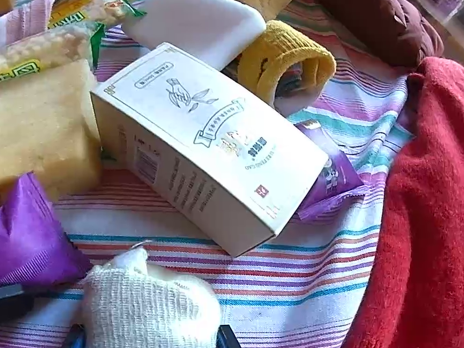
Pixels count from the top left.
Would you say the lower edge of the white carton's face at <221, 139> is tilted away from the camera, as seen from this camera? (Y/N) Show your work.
Normal (right, down, forward): (0.27, -0.43, -0.86)
Result: N
